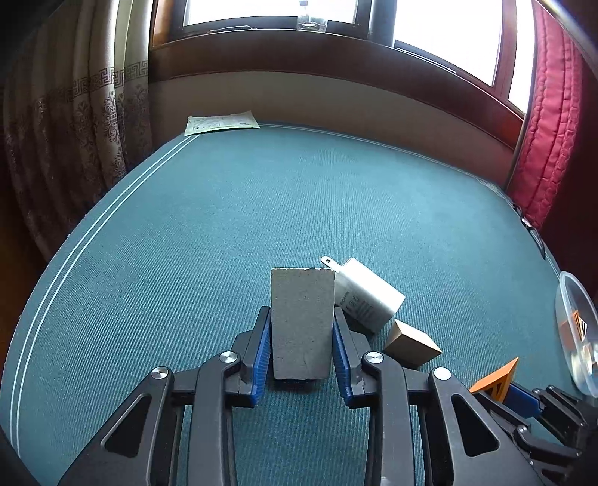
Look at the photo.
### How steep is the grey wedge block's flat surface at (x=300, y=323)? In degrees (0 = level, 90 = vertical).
45°

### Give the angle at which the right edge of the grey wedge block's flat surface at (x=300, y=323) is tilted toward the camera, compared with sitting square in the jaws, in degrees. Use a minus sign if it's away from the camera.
1

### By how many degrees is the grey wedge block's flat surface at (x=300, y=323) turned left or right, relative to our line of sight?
0°

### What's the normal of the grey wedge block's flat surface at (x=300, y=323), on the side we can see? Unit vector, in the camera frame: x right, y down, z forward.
x=-0.01, y=-0.02, z=-1.00

